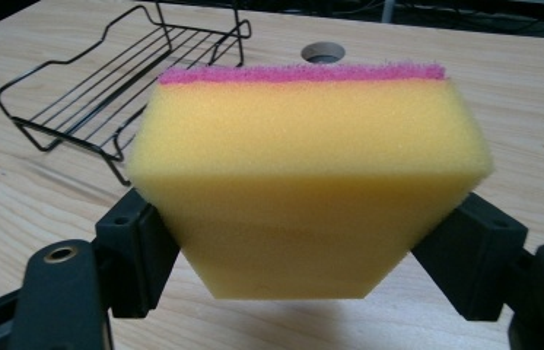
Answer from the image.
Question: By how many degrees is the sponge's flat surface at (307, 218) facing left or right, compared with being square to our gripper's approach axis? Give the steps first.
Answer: Normal (right, down, forward): x=-0.02, y=0.83, z=-0.56
Fingers: x=-0.02, y=-0.31, z=0.95
Result: 2 deg left.

